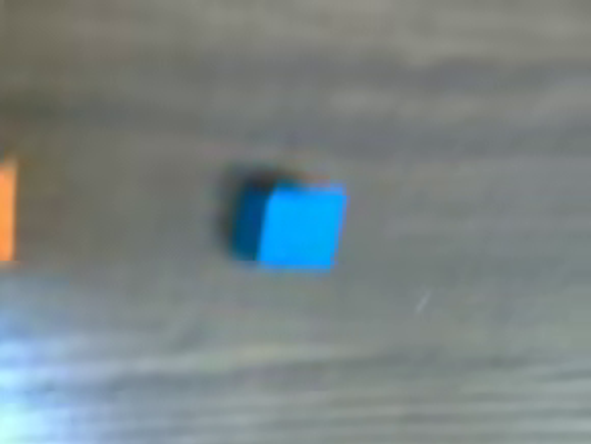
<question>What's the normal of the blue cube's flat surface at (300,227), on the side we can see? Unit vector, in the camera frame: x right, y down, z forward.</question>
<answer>(0.41, 0.04, -0.91)</answer>
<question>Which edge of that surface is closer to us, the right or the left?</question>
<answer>left</answer>
